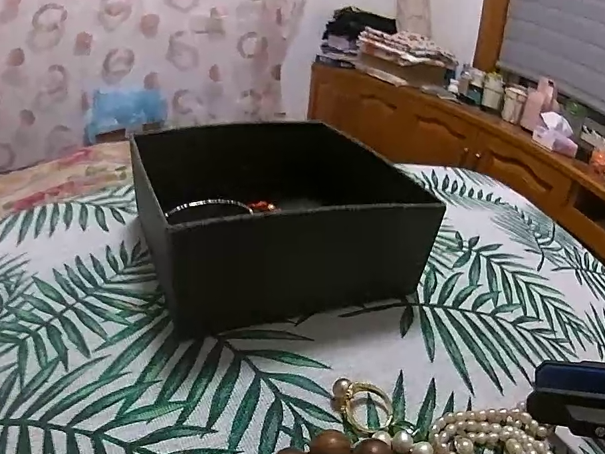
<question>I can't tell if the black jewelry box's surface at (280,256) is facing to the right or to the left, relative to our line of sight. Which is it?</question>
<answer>To the right</answer>
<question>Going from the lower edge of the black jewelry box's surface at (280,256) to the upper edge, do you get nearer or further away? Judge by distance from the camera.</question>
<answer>Nearer</answer>
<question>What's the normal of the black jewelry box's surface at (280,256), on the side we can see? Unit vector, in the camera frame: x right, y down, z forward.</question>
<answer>(0.42, 0.51, -0.76)</answer>
